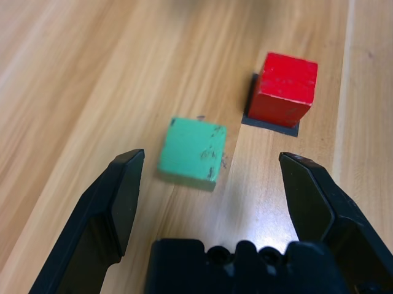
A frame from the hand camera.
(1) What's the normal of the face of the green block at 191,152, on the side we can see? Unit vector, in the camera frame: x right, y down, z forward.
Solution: x=0.02, y=-0.34, z=-0.94
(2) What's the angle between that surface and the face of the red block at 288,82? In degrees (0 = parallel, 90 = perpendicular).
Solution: 6 degrees
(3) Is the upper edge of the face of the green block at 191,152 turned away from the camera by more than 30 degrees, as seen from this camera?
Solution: no
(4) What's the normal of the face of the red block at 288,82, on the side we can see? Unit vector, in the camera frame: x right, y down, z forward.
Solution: x=-0.07, y=-0.29, z=-0.95
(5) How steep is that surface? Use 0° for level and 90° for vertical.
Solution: 5 degrees
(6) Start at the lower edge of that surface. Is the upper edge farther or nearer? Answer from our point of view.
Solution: farther
